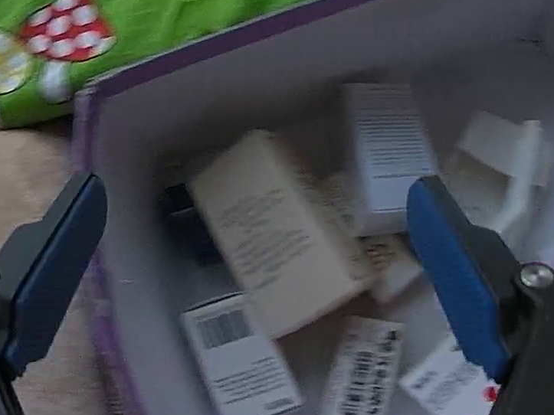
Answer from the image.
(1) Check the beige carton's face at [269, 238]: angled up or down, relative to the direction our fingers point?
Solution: Up.
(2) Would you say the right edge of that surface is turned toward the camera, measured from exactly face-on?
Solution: Yes.
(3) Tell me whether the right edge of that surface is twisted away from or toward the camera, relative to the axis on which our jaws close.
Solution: Toward.
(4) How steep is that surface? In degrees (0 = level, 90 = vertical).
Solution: 24 degrees.
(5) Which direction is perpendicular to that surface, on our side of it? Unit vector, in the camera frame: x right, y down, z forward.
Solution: [-0.43, -0.02, -0.90]
